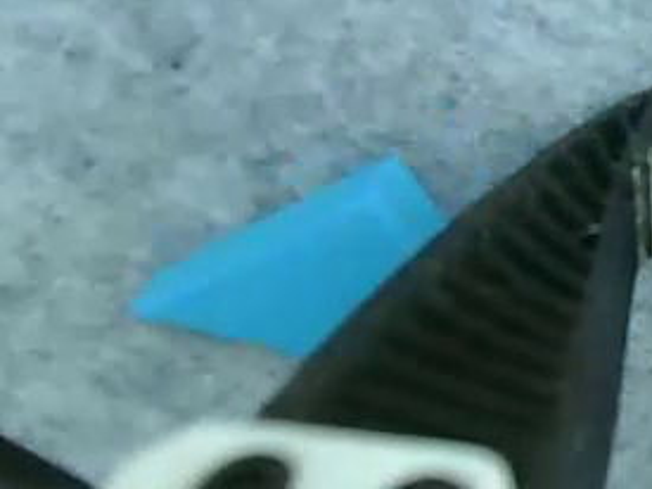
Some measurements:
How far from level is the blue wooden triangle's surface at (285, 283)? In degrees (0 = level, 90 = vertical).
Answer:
1°.
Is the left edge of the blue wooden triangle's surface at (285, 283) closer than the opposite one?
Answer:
No.
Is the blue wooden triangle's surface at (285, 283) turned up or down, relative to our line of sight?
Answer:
Down.
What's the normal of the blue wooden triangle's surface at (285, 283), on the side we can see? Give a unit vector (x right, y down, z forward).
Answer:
[-0.34, 0.61, -0.72]
